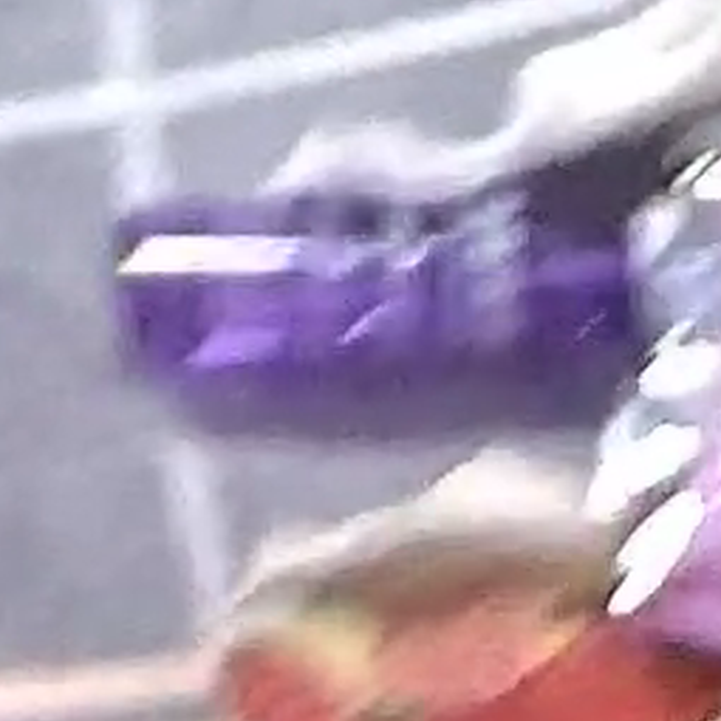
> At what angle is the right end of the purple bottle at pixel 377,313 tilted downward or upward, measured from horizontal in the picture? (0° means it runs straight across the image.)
1° down
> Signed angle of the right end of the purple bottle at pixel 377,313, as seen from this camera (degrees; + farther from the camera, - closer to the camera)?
-4
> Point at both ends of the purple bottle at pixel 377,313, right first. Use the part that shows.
643,313 and 113,301
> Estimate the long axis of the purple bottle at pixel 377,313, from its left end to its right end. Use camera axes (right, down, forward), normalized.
x=1.00, y=0.02, z=-0.09
